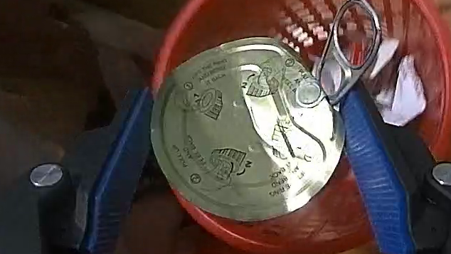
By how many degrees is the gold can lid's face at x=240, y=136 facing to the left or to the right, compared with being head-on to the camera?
Left by 7 deg
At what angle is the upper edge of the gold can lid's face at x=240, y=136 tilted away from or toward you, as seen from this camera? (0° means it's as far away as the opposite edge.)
Away by 12 deg
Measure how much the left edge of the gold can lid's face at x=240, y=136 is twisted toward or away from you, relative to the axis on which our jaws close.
Away by 7 deg
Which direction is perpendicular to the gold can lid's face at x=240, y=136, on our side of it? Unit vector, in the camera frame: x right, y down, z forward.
[-0.16, -0.22, -0.96]
